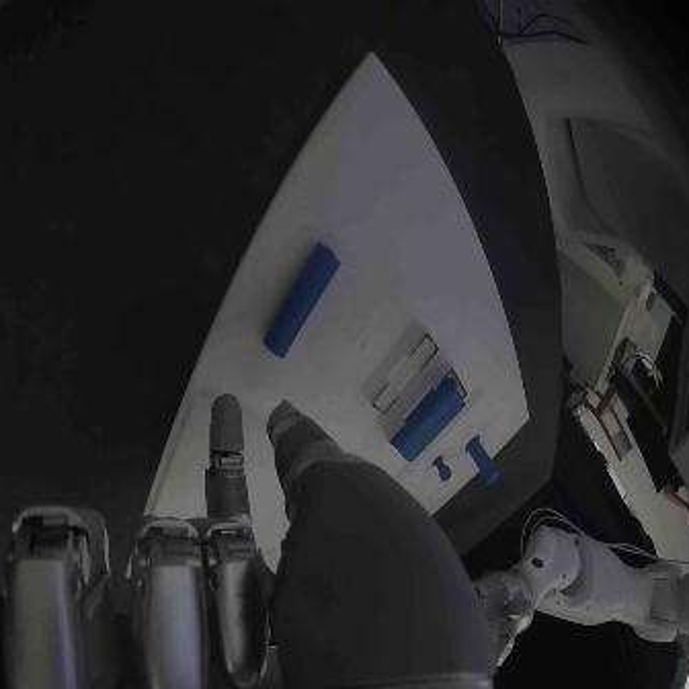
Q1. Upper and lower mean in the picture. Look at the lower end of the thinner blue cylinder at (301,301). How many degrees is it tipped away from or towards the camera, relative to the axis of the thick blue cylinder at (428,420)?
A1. towards the camera by 3°

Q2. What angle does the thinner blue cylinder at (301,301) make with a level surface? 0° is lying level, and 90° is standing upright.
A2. 2°

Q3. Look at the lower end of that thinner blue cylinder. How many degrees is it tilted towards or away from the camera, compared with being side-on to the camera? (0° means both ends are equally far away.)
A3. away from the camera by 7°

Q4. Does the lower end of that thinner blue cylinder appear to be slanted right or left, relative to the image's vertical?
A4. left

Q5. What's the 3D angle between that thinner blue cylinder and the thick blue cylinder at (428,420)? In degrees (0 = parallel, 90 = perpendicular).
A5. 3°

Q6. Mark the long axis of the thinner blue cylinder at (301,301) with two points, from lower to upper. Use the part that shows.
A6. (272,351) and (330,251)

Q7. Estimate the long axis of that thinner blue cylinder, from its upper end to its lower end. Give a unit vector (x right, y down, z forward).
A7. (-0.63, 0.77, 0.12)

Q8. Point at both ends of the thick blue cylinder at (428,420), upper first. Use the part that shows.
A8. (458,385) and (399,453)

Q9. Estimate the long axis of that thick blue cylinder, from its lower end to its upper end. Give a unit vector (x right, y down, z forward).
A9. (0.64, -0.75, -0.17)

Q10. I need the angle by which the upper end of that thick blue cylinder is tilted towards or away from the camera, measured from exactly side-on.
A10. towards the camera by 7°

